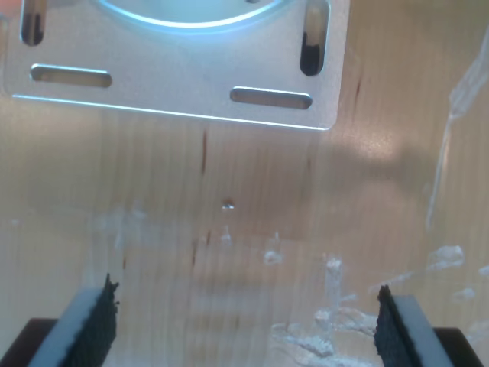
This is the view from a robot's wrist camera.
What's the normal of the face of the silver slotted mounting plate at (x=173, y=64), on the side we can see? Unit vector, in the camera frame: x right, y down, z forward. [-0.05, 0.09, -0.99]
